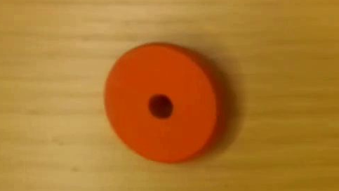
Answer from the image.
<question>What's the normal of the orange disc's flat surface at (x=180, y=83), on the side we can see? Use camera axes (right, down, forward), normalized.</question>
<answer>(-0.40, 0.04, -0.91)</answer>
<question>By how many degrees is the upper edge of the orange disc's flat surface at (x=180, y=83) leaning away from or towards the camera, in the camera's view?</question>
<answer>towards the camera by 1 degree</answer>
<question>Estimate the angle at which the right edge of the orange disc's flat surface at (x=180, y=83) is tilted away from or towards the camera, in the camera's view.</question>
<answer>towards the camera by 23 degrees</answer>
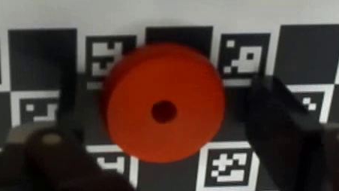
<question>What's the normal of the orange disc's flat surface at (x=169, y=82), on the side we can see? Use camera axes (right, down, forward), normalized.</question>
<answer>(0.22, 0.46, -0.86)</answer>
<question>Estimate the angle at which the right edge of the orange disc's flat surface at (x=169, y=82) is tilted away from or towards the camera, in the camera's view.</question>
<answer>away from the camera by 14 degrees</answer>
